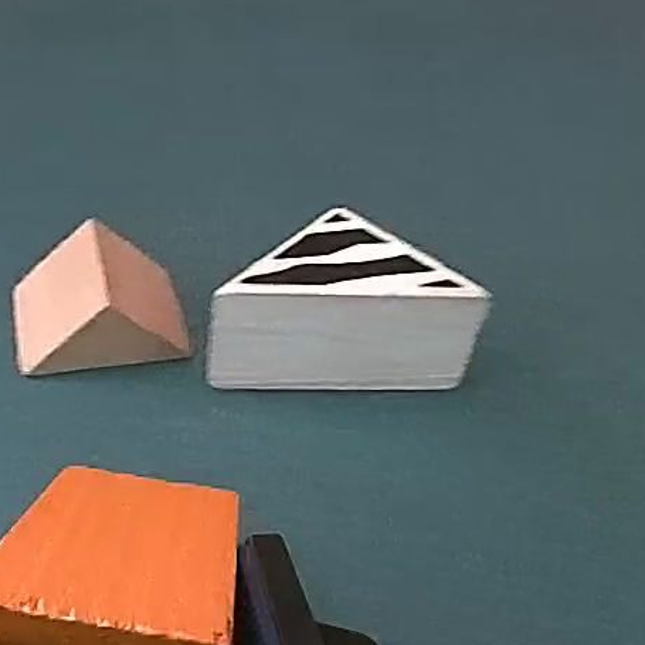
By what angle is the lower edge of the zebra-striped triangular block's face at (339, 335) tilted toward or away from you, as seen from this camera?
away from me by 43°
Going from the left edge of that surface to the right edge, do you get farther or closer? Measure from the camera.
farther
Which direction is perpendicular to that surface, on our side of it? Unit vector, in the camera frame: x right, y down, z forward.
x=0.14, y=0.67, z=-0.73
